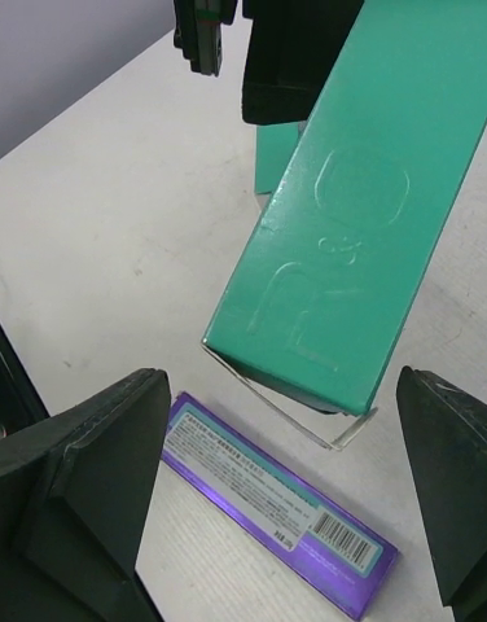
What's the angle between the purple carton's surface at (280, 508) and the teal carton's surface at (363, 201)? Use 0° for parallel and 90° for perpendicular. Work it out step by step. Normal (right, down, forward): [-0.31, -0.44, -0.84]
Other normal: [-0.19, -0.20, -0.96]
Result: 17°
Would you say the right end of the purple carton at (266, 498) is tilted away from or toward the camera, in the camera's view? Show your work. Ends: right (378, 591); left (164, 412)
Axis, left to right (right, down, forward): [0.72, 0.46, -0.51]
Result: toward the camera
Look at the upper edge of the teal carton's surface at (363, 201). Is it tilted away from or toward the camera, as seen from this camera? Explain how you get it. Normal (right, down, forward): [-0.19, -0.20, -0.96]
Result: away from the camera
